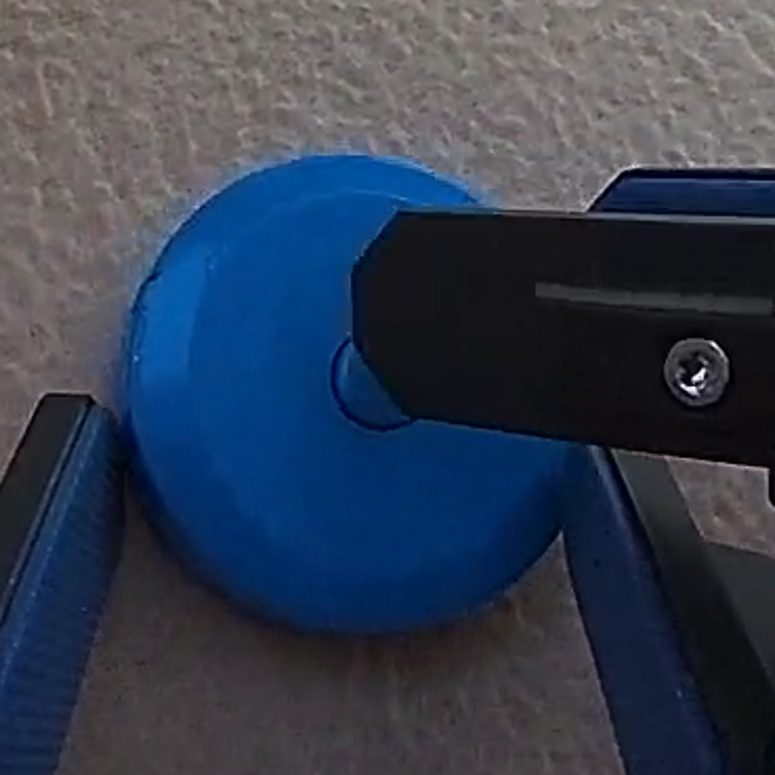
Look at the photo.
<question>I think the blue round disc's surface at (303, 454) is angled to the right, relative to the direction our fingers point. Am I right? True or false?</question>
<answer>True.</answer>
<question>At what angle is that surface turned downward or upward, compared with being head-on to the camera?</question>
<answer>Upward by 7°.</answer>
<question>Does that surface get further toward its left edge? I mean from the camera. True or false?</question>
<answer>False.</answer>
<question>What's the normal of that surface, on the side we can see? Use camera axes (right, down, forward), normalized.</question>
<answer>x=0.28, y=-0.16, z=-0.95</answer>
